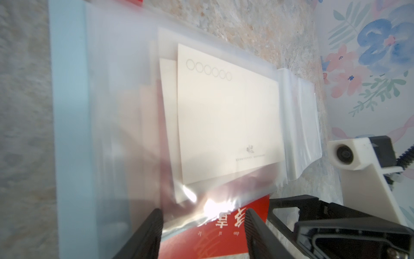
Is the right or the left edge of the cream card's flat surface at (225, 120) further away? right
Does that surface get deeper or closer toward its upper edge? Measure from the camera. deeper
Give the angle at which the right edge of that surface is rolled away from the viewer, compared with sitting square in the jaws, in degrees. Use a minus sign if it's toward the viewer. 37
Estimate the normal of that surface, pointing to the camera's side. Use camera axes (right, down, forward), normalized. [0.61, -0.13, -0.78]
